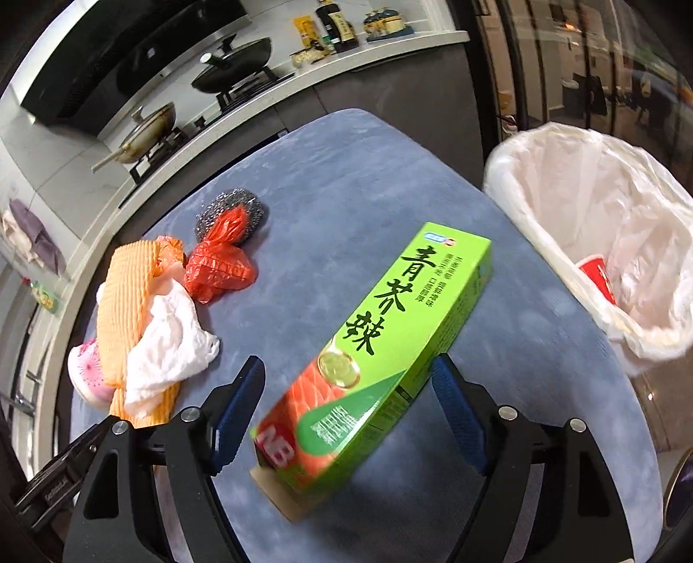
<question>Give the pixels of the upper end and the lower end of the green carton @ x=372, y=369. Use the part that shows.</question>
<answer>x=468, y=225 and x=262, y=500</answer>
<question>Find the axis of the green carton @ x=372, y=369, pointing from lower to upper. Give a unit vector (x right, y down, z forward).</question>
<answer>x=0.61, y=-0.74, z=0.28</answer>
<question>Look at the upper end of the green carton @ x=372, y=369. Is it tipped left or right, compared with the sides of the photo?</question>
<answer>right</answer>
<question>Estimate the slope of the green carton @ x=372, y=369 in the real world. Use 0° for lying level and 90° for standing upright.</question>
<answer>0°</answer>
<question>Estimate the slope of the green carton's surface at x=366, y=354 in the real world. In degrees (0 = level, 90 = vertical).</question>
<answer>1°</answer>
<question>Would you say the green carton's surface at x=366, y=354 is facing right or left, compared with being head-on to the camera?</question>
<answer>left</answer>
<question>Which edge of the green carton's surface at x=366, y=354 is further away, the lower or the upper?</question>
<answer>upper</answer>
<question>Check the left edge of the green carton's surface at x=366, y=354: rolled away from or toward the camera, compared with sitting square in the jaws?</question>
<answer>away</answer>
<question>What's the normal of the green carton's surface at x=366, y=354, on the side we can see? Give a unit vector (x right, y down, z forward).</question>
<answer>x=-0.33, y=-0.57, z=-0.75</answer>
